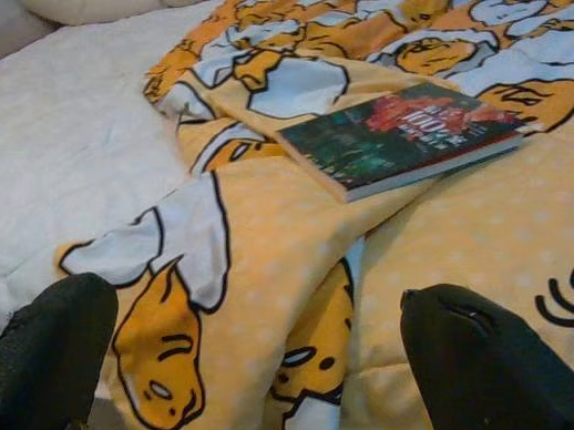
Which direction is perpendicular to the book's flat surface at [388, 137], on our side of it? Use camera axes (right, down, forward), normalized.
[-0.08, -0.80, -0.60]

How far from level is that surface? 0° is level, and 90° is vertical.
5°

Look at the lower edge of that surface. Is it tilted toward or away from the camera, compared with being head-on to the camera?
toward the camera

